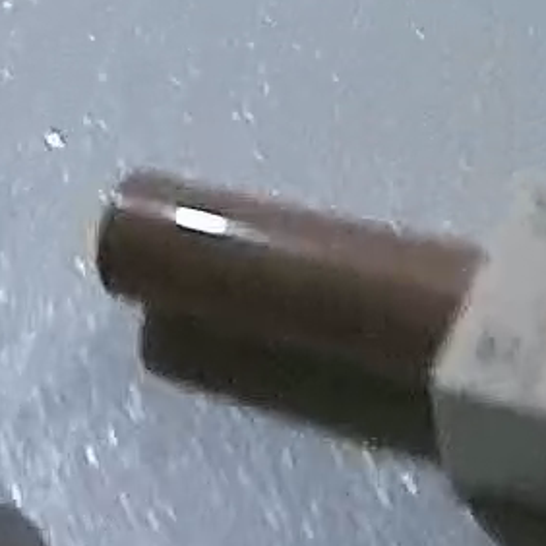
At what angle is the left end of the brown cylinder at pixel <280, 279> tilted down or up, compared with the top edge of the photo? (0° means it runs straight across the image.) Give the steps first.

Ends: left <99, 225>; right <462, 330>
Result: 16° up

